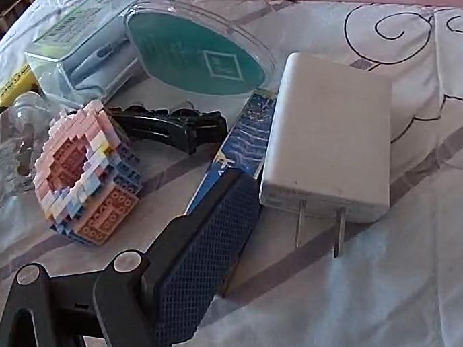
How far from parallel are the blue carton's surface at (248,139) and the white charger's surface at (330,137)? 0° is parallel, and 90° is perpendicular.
26°
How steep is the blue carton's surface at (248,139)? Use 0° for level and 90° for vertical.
3°
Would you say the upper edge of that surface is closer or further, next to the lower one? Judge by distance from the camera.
further
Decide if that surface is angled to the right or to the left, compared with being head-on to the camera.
left
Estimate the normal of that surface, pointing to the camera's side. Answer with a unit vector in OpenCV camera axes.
x=-0.34, y=-0.50, z=-0.79
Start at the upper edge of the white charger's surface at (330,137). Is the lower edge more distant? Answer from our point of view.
nope
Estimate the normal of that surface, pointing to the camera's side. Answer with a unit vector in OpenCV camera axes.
x=0.07, y=-0.37, z=-0.93
